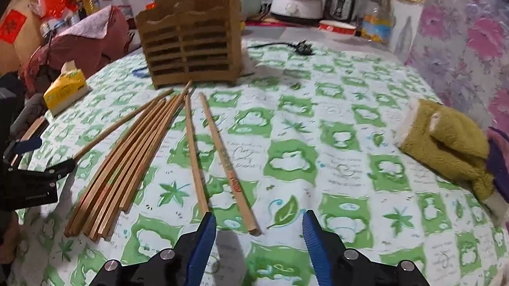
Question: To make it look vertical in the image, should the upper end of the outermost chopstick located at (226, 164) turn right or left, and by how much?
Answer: turn it right by 21 deg

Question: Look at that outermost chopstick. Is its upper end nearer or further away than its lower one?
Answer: further away

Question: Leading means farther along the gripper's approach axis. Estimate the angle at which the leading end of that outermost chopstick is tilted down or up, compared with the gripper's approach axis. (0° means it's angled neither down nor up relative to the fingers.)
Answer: up by 33 deg

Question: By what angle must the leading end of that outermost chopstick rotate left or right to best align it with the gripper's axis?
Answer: turn it right by 26 deg

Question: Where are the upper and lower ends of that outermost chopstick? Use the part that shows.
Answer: (200, 93) and (256, 235)

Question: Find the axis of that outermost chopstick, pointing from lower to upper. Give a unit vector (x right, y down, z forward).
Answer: x=-0.36, y=-0.62, z=0.70

